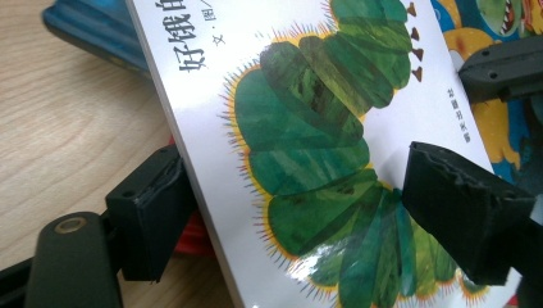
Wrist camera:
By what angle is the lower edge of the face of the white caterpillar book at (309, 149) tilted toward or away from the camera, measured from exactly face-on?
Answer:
9° toward the camera.
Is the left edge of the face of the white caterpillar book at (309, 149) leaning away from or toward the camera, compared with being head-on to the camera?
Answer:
Toward the camera.
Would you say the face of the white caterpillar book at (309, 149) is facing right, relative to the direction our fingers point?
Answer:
Yes.
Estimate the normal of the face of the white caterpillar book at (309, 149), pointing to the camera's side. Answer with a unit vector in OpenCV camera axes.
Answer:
[0.39, -0.12, -0.91]
